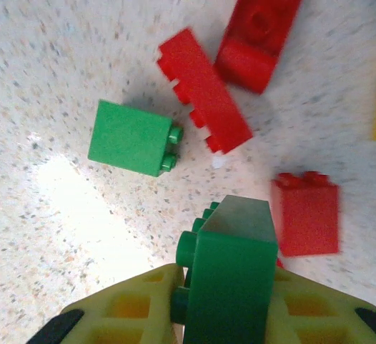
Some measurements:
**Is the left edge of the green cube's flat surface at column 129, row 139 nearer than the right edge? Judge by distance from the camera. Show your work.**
Normal (right, down, forward): x=-0.10, y=0.13, z=-0.99
Result: nope

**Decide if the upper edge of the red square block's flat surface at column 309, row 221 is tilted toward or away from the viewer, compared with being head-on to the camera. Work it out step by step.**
Normal (right, down, forward): x=-0.12, y=0.13, z=-0.98
Result: toward

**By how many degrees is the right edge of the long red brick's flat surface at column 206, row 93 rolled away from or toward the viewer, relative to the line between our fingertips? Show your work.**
Normal (right, down, forward): x=-0.11, y=0.12, z=-0.99
Line between the fingertips: x=0.99, y=-0.01, z=-0.10
Result: toward by 1 degree

